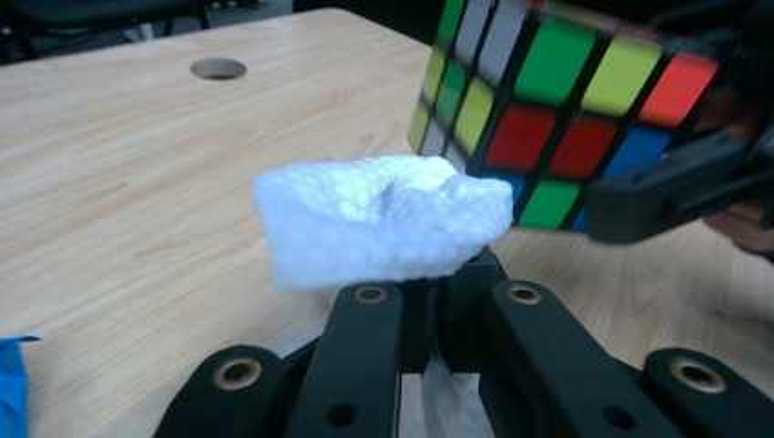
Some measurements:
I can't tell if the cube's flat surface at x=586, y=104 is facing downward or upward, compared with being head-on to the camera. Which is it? Downward
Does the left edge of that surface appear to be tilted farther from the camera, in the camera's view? No
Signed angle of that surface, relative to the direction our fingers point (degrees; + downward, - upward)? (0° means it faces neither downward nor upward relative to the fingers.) 20
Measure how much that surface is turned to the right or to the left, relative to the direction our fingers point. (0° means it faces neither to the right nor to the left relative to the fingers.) 6 deg to the right
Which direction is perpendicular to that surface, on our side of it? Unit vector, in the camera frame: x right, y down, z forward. x=0.09, y=0.61, z=-0.79
